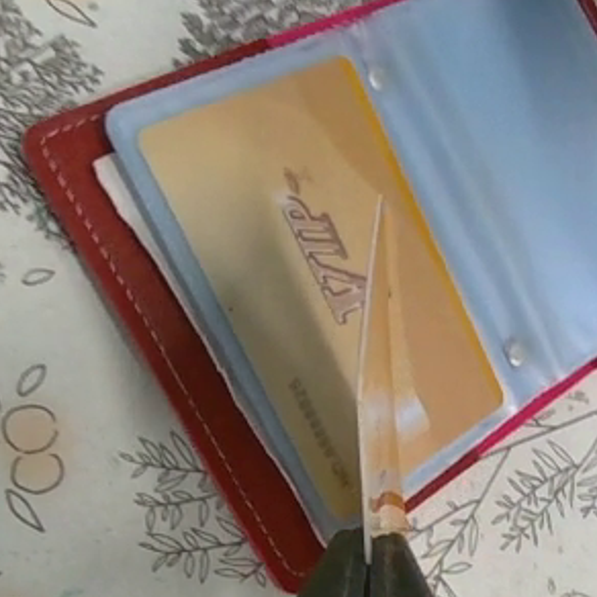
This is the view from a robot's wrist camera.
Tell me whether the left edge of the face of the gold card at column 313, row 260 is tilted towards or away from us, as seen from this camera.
Towards.
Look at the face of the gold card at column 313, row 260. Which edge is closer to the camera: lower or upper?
Lower.
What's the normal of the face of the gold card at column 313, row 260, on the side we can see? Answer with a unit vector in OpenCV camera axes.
[0.41, -0.22, -0.89]
